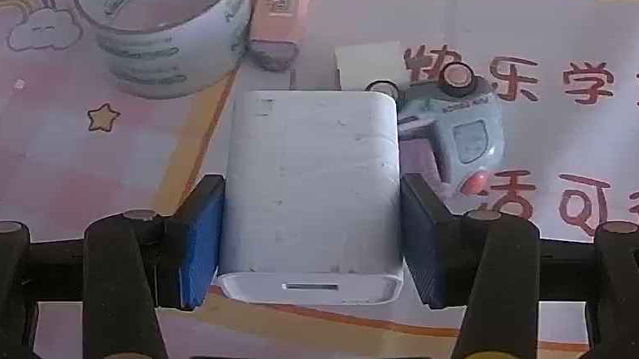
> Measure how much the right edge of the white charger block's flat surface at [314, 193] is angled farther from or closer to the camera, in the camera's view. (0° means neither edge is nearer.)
0°
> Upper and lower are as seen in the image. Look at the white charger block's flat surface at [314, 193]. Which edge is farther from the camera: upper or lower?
the upper edge
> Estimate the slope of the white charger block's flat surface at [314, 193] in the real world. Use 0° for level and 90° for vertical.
4°
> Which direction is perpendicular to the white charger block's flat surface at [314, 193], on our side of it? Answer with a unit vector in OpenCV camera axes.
(0.01, -0.44, -0.90)
